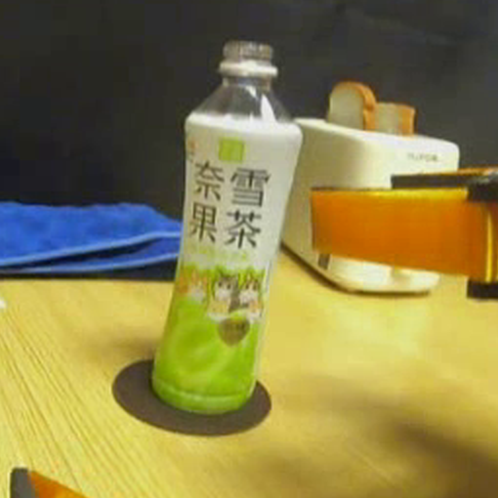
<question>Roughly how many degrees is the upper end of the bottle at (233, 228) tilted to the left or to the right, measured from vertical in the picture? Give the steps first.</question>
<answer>Ends: upper (243, 41); lower (202, 414)
Result: Right by 6 degrees.</answer>
